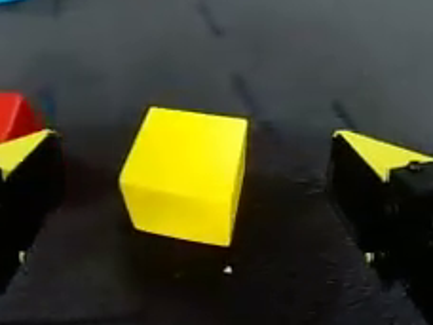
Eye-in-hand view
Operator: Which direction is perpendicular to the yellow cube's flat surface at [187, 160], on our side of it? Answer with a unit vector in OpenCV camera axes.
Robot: [-0.02, -0.57, -0.82]
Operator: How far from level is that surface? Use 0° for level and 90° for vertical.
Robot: 1 degree
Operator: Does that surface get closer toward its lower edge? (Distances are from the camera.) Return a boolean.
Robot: True
